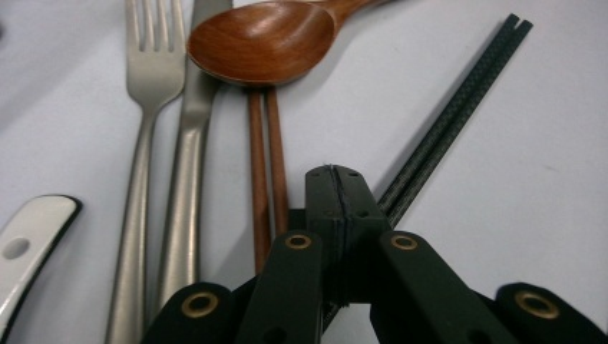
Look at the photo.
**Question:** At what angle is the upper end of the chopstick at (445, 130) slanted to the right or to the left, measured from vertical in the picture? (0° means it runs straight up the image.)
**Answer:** 34 degrees right.

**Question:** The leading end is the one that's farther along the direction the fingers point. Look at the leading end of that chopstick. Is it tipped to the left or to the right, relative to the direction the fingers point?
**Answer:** Right.

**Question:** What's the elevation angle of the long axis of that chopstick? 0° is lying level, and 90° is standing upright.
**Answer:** 1 degree.

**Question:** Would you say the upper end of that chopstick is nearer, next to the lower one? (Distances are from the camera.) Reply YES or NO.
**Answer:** NO

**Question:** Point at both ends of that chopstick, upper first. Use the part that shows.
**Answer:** (522, 18) and (383, 220)

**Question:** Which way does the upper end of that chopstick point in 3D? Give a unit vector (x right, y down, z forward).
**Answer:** (0.61, -0.70, 0.36)

